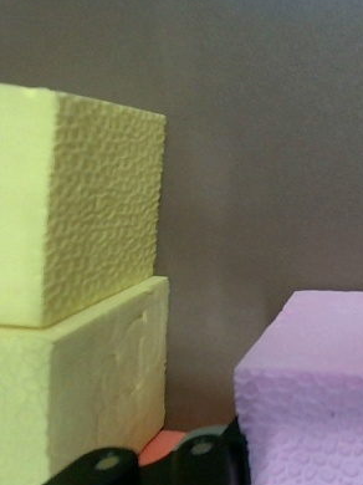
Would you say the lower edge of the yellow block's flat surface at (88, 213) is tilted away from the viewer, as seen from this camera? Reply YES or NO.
YES
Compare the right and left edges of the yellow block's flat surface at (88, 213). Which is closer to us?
Left.
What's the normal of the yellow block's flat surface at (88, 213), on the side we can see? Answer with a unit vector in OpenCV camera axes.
[0.93, 0.12, -0.36]
